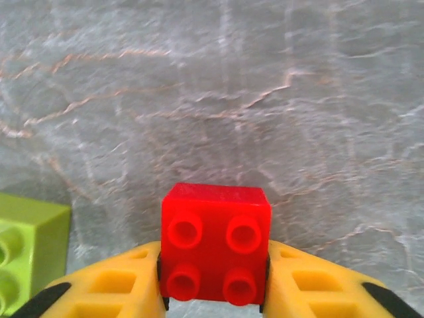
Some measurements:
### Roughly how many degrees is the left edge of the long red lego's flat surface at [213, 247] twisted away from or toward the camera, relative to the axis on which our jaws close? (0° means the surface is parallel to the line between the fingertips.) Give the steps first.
Normal (right, down, forward): [-0.04, 0.11, -0.99]
Line between the fingertips: [1.00, 0.00, -0.01]
Result: away by 2 degrees

